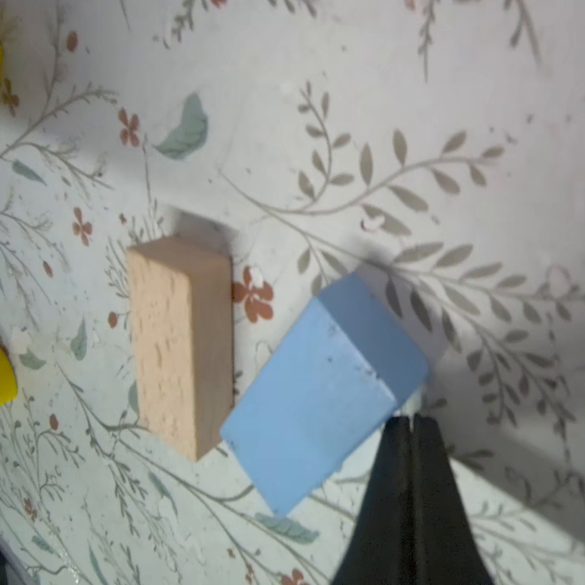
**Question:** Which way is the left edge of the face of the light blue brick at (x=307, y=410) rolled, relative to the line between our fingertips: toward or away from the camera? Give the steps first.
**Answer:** Normal (right, down, forward): [-0.68, 0.33, -0.65]
Line between the fingertips: [0.96, 0.02, -0.27]
Result: away from the camera

